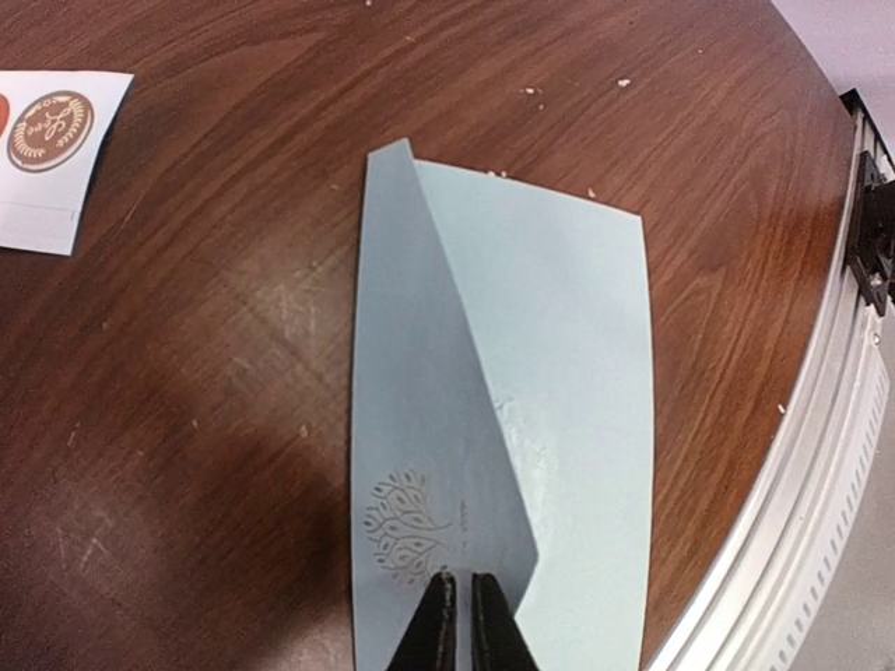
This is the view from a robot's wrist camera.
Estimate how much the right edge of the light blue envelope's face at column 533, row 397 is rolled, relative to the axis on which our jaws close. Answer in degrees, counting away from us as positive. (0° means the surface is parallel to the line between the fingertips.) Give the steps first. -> Normal (right, down, forward): [0.37, -0.16, -0.91]
Line between the fingertips: [1.00, 0.00, -0.04]
Result: 24
